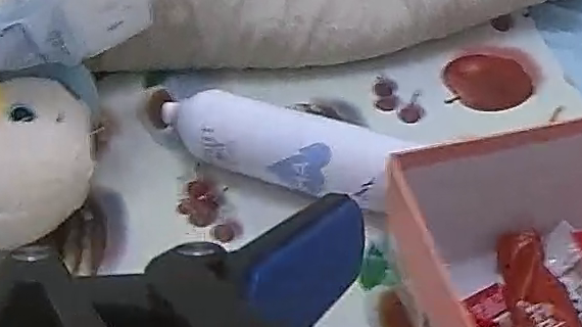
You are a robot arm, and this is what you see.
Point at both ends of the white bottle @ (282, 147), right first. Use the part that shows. (404, 181) and (162, 109)
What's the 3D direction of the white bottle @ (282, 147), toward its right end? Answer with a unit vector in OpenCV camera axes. (0.90, 0.25, -0.35)
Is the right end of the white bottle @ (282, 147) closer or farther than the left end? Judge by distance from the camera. closer
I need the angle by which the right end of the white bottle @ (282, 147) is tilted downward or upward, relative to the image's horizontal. 17 deg down
